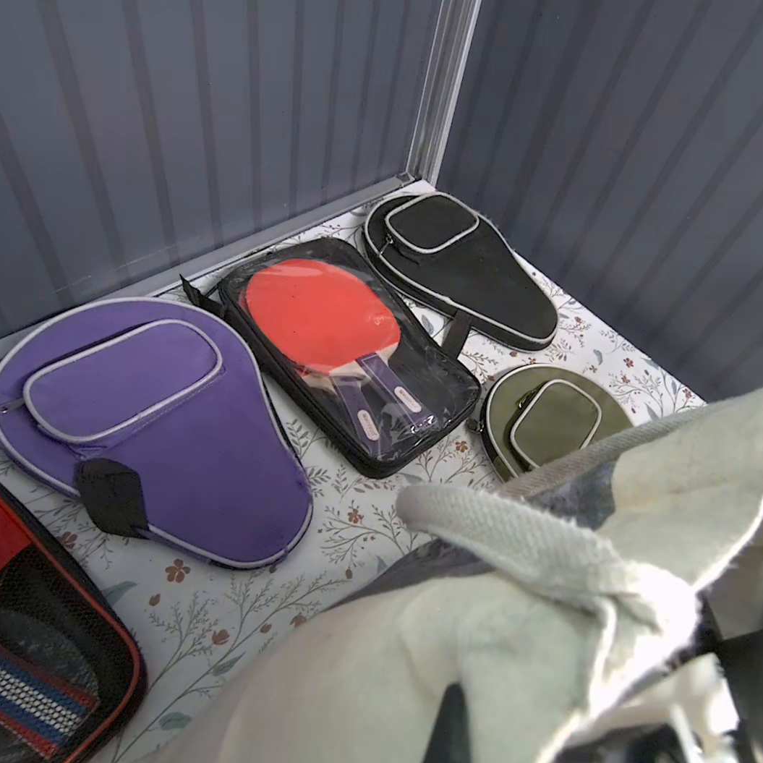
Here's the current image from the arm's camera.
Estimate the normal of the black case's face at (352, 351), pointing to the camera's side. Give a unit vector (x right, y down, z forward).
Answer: x=0.19, y=-0.61, z=-0.77
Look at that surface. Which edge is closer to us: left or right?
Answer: Left
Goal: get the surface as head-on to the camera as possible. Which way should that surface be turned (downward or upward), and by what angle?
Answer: Turn it 41° down
